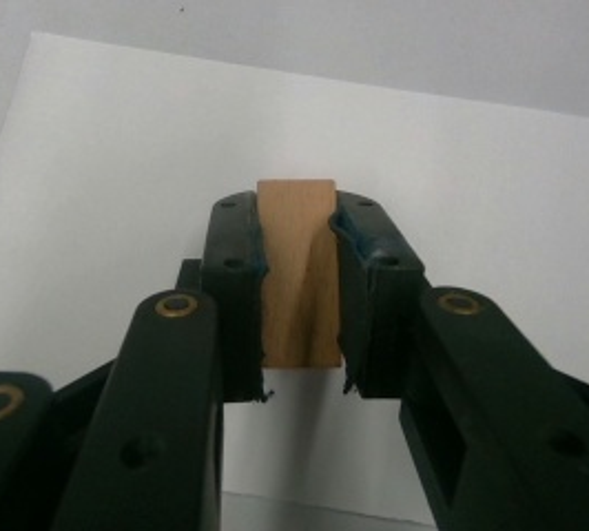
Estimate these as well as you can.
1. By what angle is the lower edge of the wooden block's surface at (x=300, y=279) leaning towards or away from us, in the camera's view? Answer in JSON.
{"direction": "towards", "degrees": 1}
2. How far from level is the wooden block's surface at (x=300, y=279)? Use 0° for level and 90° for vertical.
6 degrees
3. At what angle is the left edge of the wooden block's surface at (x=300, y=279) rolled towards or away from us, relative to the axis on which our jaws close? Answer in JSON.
{"direction": "towards", "degrees": 1}
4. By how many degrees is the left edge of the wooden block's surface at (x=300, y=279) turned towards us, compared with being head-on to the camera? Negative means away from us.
4
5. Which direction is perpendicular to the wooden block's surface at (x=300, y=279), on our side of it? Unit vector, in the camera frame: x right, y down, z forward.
x=0.06, y=-0.05, z=-1.00
